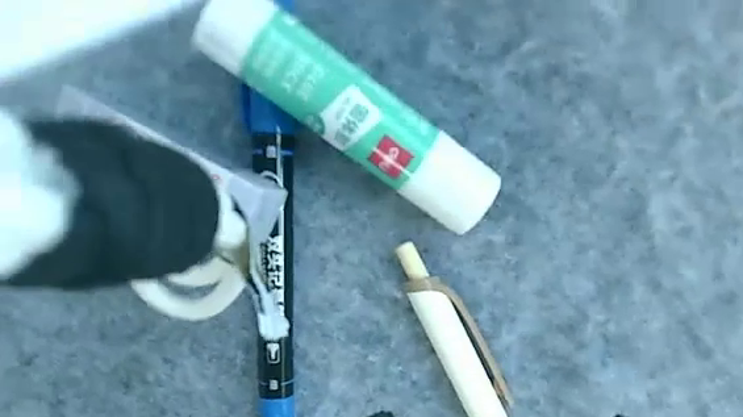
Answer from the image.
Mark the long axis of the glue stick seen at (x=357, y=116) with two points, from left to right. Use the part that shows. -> (x=204, y=7) and (x=487, y=209)
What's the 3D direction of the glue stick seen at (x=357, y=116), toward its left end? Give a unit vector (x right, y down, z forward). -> (-0.83, -0.54, -0.12)
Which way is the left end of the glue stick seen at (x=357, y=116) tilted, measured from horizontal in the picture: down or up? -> up
